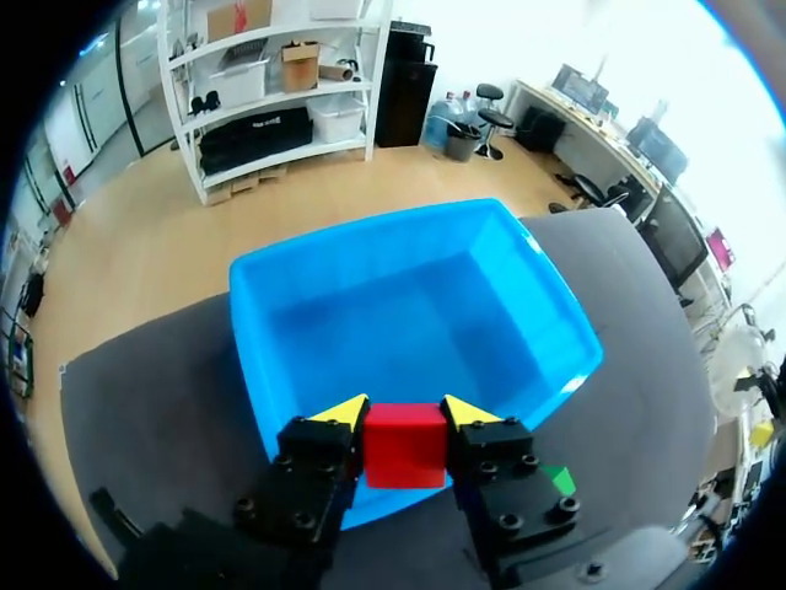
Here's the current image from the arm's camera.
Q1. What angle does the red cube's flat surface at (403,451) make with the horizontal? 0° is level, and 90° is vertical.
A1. 24°

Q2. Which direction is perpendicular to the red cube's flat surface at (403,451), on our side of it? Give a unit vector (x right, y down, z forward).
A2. (-0.01, -0.14, -0.99)

